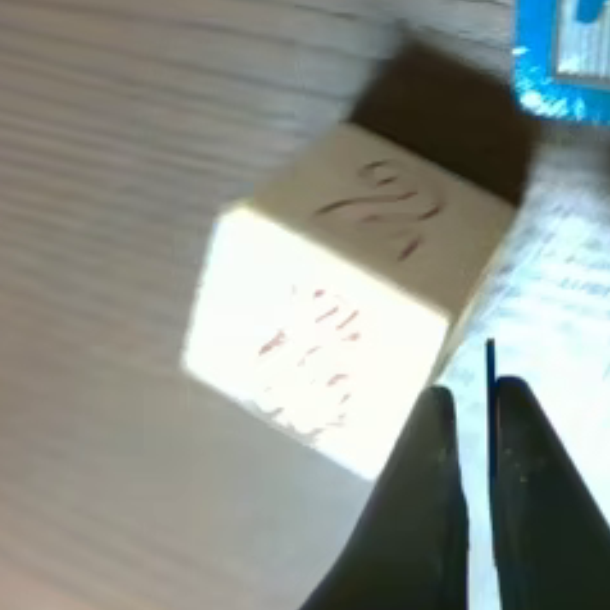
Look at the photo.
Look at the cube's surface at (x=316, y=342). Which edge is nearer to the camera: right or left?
Right
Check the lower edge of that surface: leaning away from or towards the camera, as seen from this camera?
Away
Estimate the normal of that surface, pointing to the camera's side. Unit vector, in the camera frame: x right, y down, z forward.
x=-0.46, y=0.36, z=-0.81
